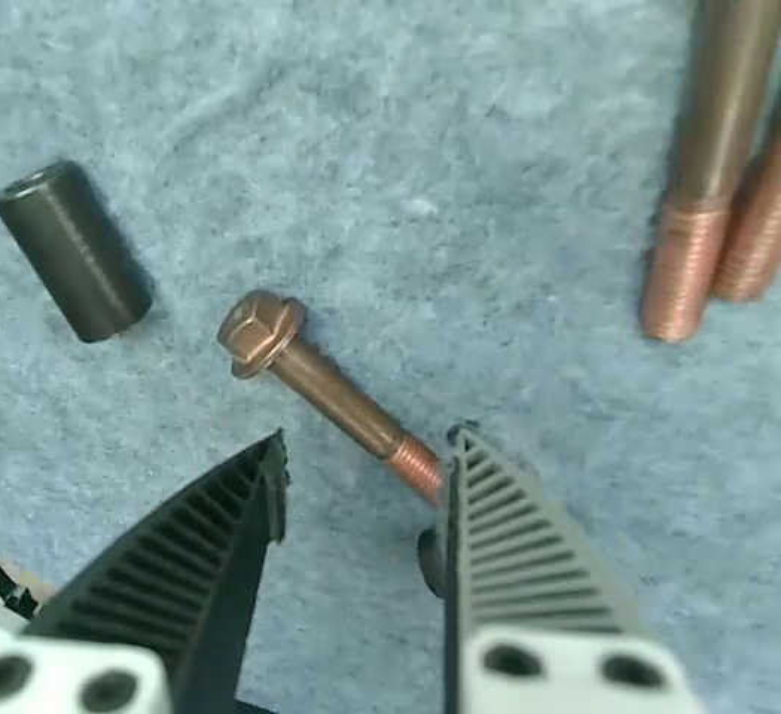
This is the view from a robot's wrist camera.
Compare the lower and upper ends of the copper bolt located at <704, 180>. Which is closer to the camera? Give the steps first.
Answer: Ends: upper <744, 0>; lower <664, 339>
Axis, lower to upper (right, down, forward): x=-0.06, y=-0.76, z=-0.64
Result: Upper.
